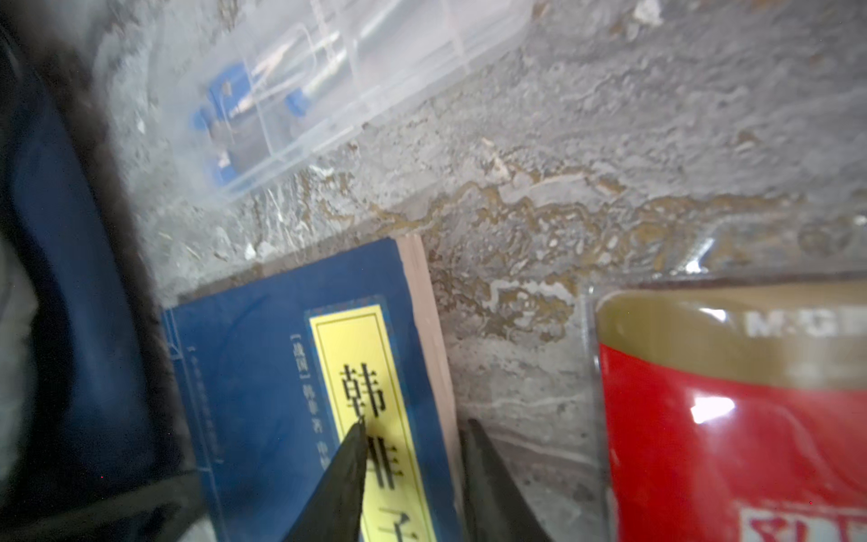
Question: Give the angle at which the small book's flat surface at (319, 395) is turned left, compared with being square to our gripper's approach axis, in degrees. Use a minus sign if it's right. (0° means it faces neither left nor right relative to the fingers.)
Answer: 26

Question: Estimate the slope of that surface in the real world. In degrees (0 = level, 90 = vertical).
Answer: 3°

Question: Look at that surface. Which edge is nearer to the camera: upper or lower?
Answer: upper

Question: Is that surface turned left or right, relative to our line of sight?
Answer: left

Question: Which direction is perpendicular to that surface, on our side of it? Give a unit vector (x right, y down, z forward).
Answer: [-0.35, 0.14, -0.93]

